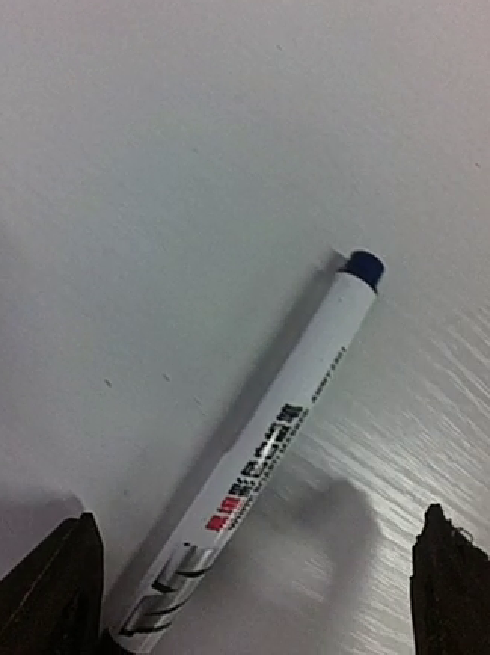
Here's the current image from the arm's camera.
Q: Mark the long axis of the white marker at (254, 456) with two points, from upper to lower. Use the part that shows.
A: (375, 256) and (123, 650)
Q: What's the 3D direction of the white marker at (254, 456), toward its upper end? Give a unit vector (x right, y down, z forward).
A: x=0.54, y=-0.82, z=0.18
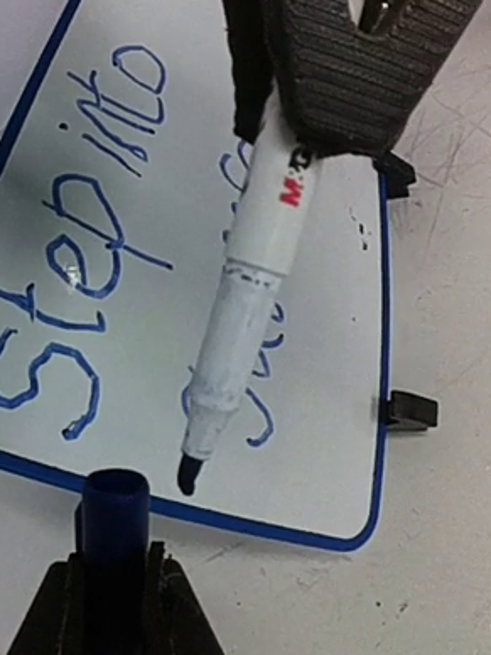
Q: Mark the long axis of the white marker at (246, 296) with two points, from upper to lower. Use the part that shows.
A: (300, 96) and (182, 493)
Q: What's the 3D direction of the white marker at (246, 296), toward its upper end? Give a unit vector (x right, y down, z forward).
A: x=0.29, y=-0.94, z=-0.19
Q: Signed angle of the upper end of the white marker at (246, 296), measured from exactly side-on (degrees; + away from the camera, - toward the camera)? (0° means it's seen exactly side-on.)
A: -9
